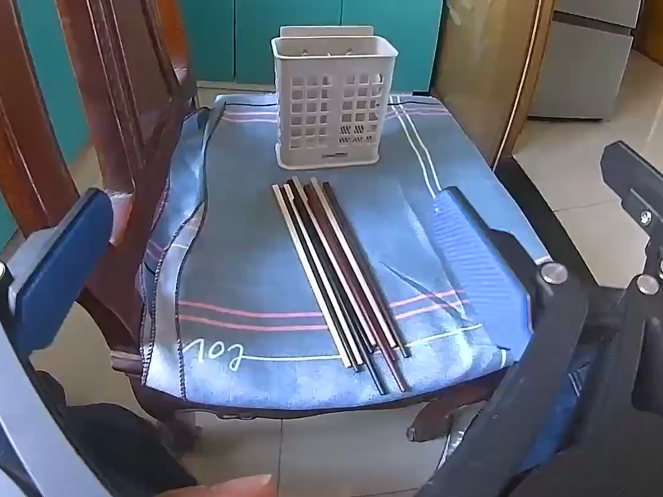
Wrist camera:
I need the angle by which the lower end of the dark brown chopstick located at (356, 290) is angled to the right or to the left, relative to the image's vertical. right by 26 deg
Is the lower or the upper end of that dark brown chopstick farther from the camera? upper
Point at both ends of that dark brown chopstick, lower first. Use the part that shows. (406, 391) and (305, 187)
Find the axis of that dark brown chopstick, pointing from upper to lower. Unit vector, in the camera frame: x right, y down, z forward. [0.34, 0.72, -0.61]
